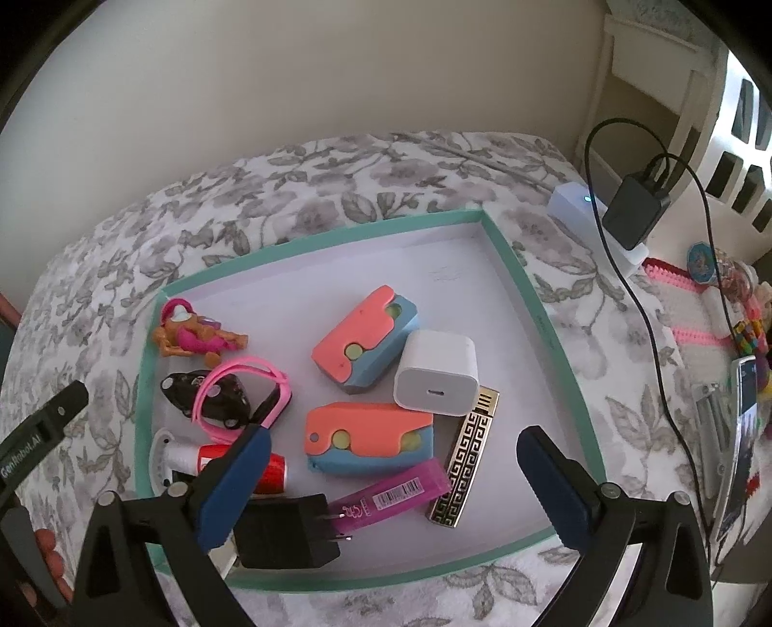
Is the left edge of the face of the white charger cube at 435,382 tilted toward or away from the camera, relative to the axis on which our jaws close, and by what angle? 11° away from the camera
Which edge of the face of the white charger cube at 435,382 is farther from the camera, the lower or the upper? the lower edge
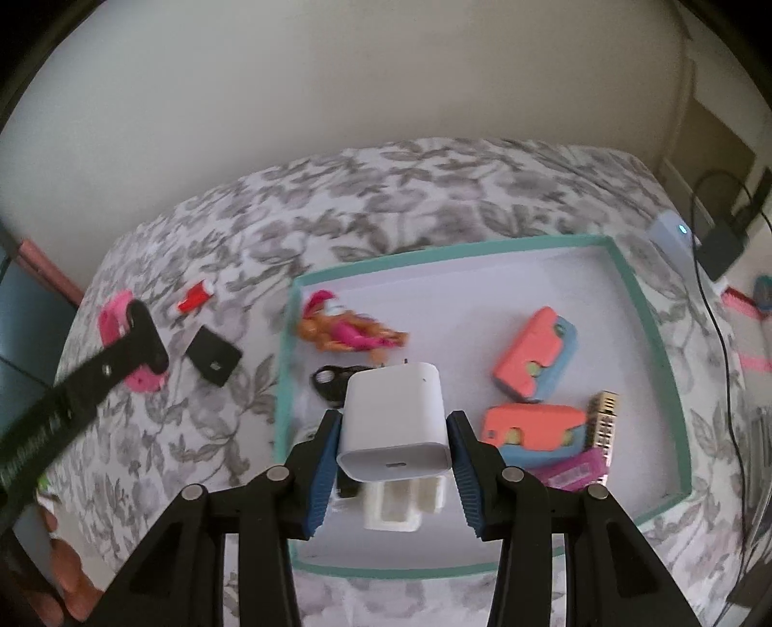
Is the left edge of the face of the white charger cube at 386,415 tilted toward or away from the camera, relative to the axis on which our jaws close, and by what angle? 8° away from the camera
